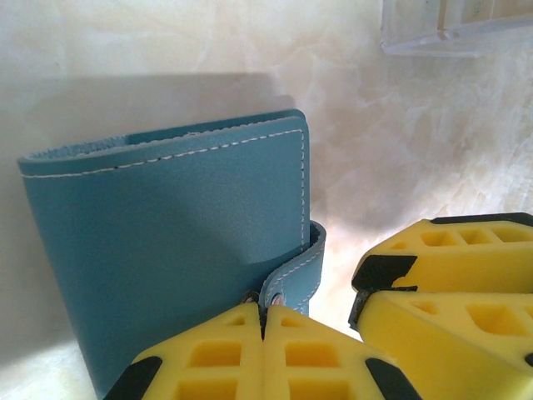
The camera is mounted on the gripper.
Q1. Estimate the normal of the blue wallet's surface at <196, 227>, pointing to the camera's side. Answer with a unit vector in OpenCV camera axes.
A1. [0.58, 0.24, -0.78]

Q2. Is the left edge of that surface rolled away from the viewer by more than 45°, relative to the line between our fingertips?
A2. no

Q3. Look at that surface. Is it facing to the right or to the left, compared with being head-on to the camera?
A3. right

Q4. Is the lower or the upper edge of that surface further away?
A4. lower

